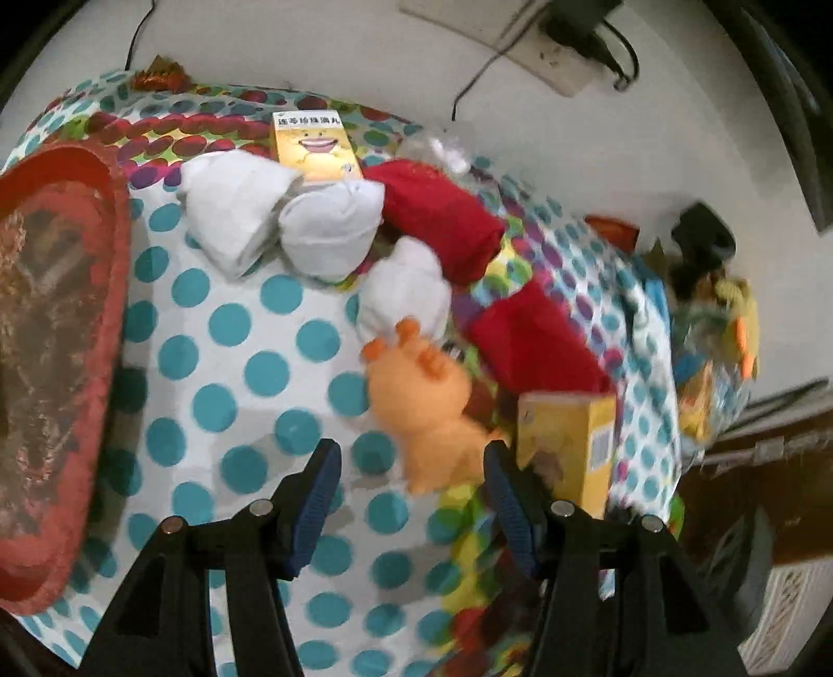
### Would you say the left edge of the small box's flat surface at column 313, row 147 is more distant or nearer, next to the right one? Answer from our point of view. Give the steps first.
Normal (right, down, forward): (0.40, -0.30, -0.86)
Result: nearer

